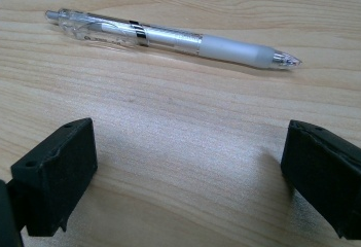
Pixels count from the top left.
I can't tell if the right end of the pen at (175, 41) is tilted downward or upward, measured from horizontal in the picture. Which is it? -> down
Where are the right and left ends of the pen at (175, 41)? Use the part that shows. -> (300, 63) and (45, 19)
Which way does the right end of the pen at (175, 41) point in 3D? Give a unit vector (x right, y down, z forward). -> [0.98, 0.21, -0.07]
